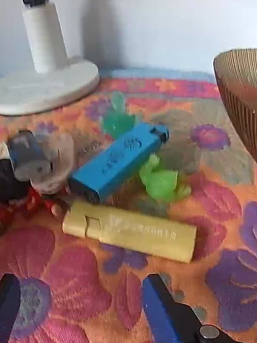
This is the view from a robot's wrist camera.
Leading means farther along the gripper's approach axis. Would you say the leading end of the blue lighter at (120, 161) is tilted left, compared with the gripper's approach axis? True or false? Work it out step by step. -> Ends: right (163, 124); left (77, 198)
Axis, left to right (right, down, forward): (0.60, -0.55, 0.58)
Fingers: (-0.18, -0.12, 0.98)
Result: False
